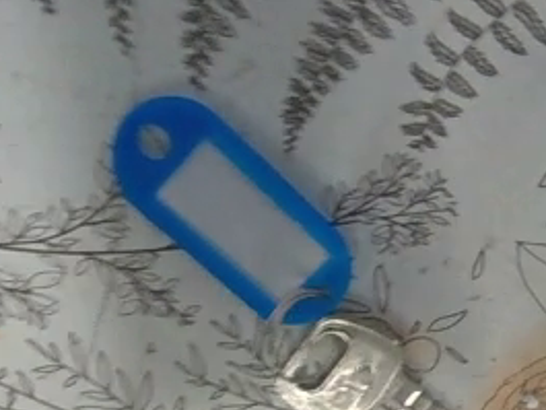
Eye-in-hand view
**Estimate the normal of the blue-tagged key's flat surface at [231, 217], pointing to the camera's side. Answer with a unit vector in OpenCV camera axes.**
x=-0.07, y=0.28, z=-0.96

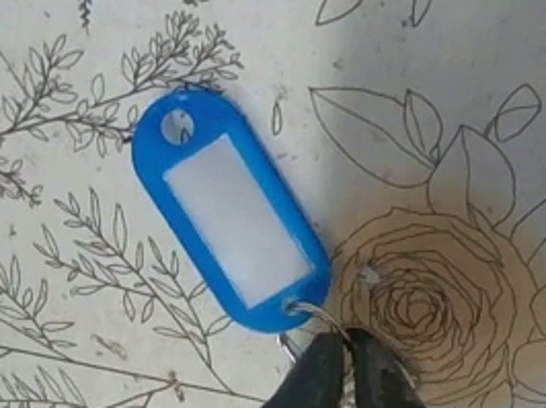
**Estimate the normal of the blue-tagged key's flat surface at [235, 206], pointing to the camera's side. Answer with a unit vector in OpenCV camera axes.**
x=-0.35, y=0.25, z=-0.91

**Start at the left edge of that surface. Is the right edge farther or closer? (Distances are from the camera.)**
Closer

